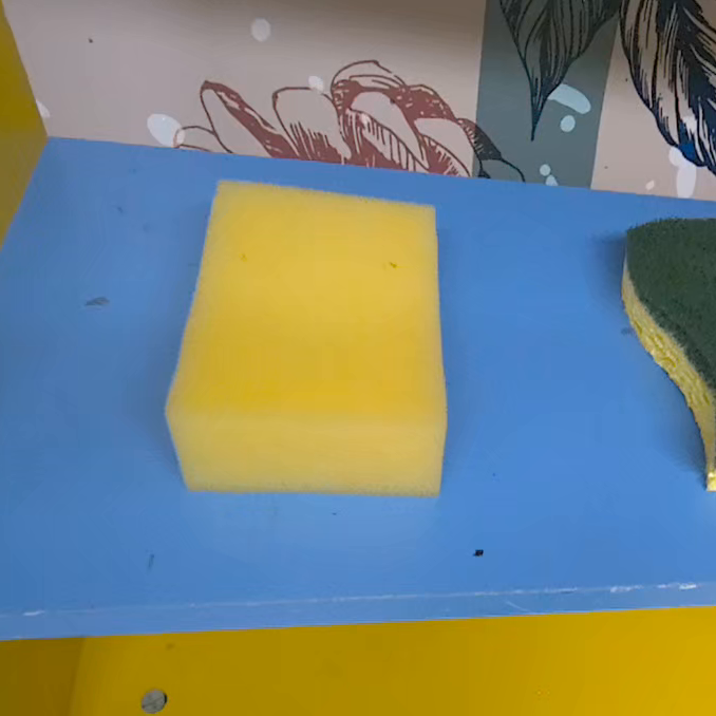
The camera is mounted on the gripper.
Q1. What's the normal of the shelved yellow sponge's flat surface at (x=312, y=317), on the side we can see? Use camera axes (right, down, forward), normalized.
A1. [0.00, -0.73, -0.68]

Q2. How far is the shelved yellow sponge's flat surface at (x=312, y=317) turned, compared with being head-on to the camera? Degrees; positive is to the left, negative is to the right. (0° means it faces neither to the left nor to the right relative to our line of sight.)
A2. 4

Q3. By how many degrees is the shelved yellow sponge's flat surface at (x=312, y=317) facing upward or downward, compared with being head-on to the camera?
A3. 50° up

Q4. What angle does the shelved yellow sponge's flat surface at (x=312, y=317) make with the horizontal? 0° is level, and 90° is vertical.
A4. 1°

